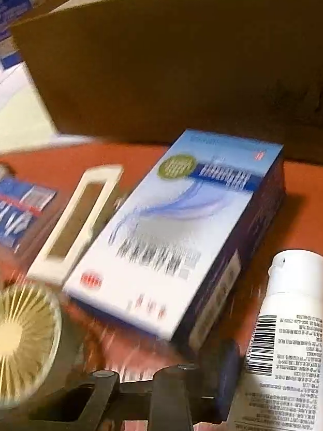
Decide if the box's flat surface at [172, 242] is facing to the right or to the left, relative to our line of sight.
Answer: Left.
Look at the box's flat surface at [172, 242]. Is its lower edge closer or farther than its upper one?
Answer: Closer.
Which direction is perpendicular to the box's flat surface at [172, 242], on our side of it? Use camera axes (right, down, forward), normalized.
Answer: [-0.30, -0.66, -0.69]
